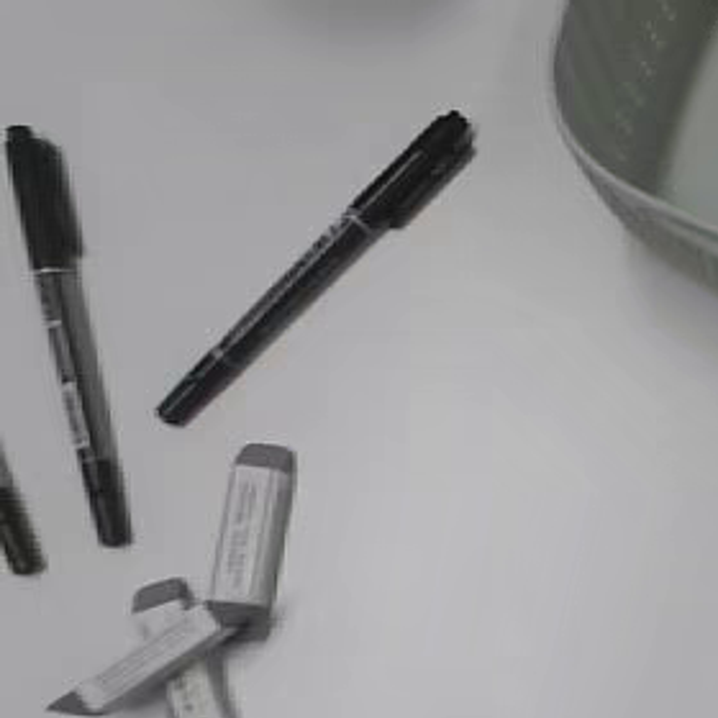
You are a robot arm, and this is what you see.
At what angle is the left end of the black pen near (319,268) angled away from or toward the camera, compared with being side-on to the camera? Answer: 0 degrees
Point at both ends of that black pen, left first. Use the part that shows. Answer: (165,420) and (467,121)
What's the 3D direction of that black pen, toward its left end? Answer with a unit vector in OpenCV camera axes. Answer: x=-0.69, y=0.73, z=0.03
